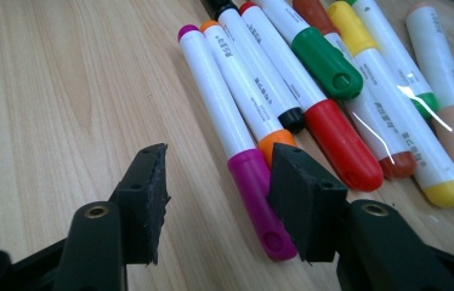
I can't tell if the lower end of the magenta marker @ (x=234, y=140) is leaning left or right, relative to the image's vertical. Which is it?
right
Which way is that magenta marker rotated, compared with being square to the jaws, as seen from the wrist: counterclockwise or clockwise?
counterclockwise
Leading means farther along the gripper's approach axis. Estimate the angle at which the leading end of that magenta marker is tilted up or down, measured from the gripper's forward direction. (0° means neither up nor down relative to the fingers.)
45 degrees up
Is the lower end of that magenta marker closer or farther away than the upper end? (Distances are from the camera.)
closer
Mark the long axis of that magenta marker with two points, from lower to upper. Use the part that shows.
(x=282, y=261) and (x=187, y=24)
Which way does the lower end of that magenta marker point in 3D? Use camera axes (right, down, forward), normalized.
x=0.33, y=0.86, z=-0.40
